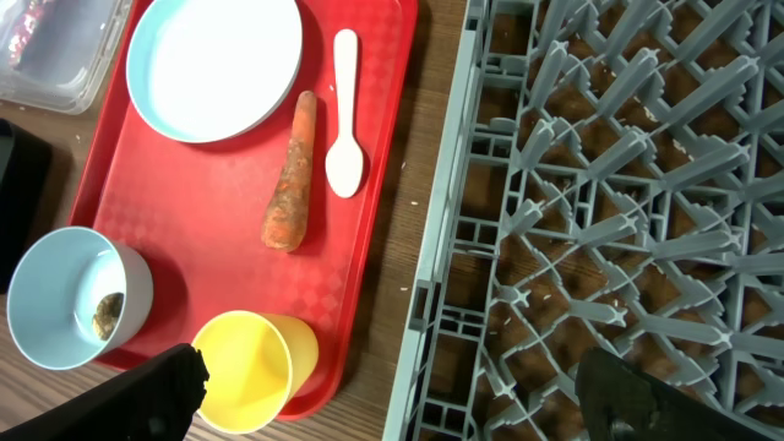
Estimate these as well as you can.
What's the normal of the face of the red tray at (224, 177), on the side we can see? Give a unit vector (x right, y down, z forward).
(-0.18, -0.16, -0.97)
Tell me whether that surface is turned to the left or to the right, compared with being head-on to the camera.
Left.
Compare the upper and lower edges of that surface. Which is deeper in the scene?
Upper.
